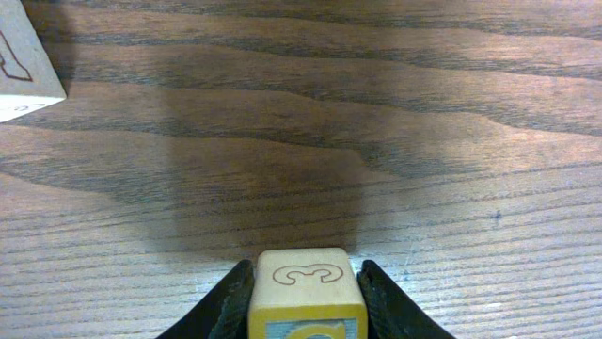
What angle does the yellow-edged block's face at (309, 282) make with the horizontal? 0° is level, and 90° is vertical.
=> 88°
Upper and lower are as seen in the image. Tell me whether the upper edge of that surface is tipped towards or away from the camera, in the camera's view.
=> away
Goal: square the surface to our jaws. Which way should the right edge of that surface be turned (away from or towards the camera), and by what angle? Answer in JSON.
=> {"turn": "away", "degrees": 2}
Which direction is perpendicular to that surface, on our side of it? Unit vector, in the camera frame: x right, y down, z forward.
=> [-0.02, -0.97, -0.23]
